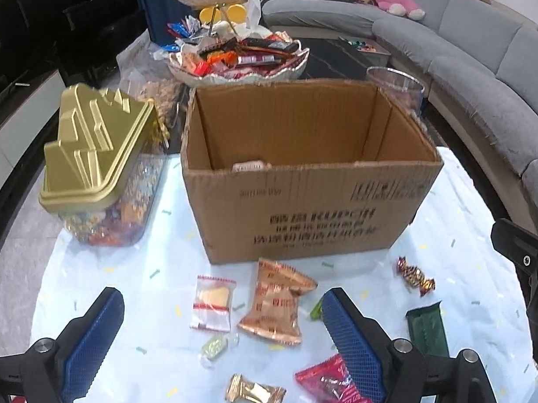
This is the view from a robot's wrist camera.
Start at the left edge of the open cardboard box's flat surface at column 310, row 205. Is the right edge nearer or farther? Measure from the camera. farther
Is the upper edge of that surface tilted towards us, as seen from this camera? yes
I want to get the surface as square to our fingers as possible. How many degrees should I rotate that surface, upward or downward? turn it upward by 39°
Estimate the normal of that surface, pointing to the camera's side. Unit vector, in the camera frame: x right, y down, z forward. x=0.10, y=0.78, z=-0.62
